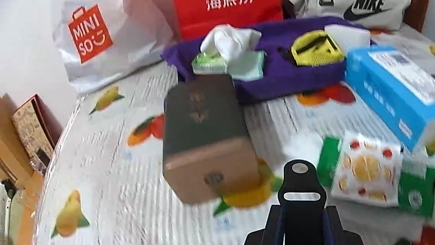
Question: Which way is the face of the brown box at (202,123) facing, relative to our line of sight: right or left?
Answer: Left

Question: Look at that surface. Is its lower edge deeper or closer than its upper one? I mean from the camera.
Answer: Closer

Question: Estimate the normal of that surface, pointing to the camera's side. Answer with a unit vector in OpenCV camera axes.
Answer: (-0.22, -0.73, -0.65)

